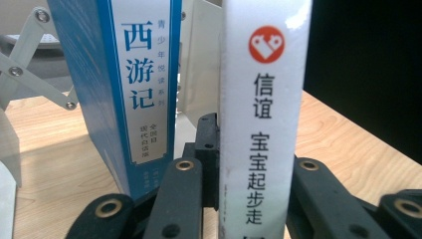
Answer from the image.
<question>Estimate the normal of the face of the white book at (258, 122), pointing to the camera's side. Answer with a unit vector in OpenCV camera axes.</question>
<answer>[-0.05, 0.32, -0.95]</answer>
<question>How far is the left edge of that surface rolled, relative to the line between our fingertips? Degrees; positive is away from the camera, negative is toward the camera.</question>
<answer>3</answer>
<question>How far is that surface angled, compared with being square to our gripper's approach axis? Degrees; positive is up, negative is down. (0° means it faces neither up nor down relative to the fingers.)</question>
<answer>-1</answer>
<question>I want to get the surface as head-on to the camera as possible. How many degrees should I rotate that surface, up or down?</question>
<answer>turn it 20° up</answer>
